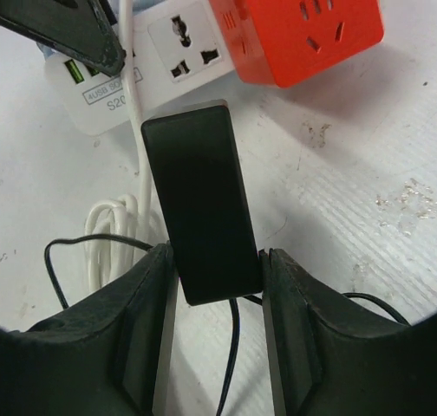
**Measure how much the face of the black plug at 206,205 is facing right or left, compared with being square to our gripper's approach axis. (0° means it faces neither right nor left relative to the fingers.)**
0 degrees.

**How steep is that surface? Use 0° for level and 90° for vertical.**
44 degrees.

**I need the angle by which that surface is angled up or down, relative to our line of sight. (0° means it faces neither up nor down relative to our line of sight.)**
15 degrees down.

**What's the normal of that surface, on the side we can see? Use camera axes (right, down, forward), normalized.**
(-0.02, 0.27, -0.96)

